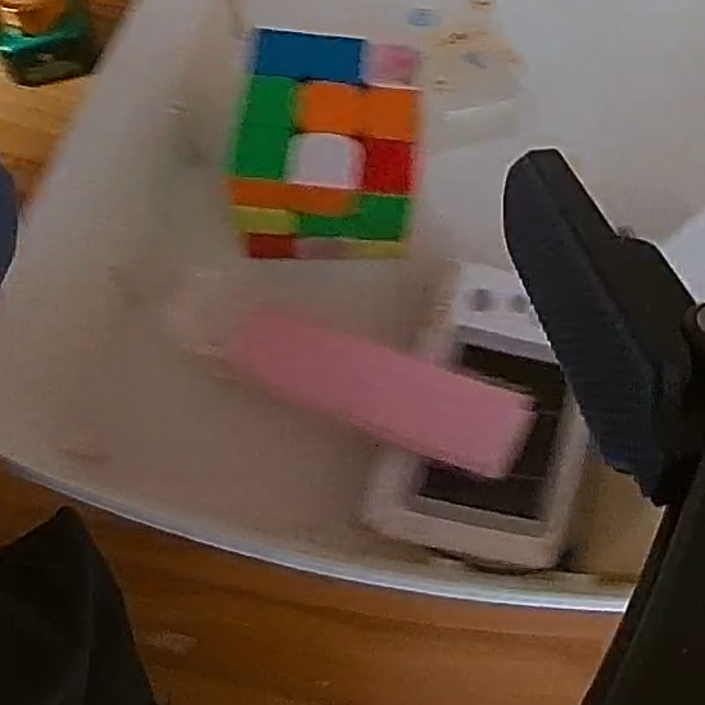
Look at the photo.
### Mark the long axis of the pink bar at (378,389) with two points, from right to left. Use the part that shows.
(524,444) and (236,325)

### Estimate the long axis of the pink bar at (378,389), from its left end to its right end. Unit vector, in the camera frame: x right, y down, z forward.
x=0.86, y=0.38, z=-0.34

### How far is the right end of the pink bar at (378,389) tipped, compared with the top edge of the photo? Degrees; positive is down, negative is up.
22

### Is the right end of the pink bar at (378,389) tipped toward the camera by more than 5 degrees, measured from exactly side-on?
Yes

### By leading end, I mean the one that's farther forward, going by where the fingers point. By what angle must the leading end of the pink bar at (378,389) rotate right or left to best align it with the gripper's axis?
Turn it 54 degrees right

